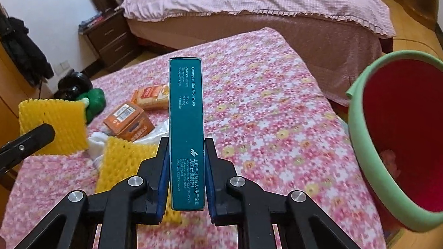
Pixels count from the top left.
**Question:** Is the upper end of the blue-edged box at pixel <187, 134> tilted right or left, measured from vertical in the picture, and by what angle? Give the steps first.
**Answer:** Ends: upper <186, 57>; lower <188, 210>
Result: 1° left.

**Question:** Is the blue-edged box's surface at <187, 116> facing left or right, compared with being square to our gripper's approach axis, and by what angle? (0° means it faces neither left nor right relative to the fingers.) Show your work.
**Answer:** Normal (right, down, forward): [0.24, -0.04, -0.97]
Fingers: [-0.16, -0.41, 0.90]
Result: 5° right.

